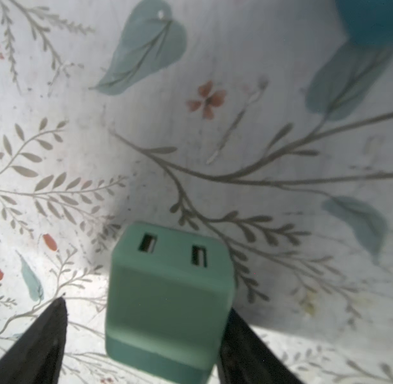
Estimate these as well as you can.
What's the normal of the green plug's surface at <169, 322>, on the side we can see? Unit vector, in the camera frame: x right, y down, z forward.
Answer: (0.03, 0.27, -0.96)
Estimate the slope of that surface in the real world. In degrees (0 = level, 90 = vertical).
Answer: 6°.
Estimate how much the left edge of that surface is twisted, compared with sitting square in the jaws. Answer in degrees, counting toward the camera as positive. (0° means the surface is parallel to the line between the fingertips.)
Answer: -13
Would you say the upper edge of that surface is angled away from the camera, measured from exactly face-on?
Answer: No.
